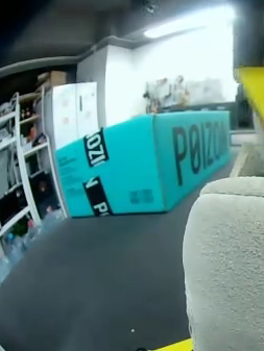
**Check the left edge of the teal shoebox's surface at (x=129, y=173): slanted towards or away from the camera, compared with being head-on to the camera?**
away

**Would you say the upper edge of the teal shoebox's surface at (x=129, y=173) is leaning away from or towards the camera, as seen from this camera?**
towards

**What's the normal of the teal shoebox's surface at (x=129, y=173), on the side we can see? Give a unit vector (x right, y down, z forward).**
[-0.59, 0.30, -0.75]

